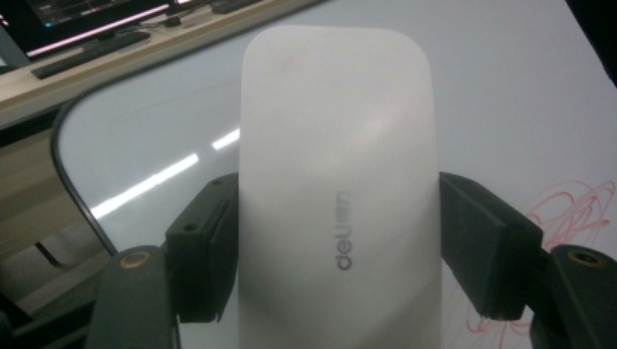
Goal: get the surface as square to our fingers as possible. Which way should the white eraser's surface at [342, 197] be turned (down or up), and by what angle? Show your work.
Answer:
Normal (right, down, forward): (0.04, -0.17, -0.98)
Fingers: (0.00, -0.32, 0.95)
Result: Turn it down by 28°
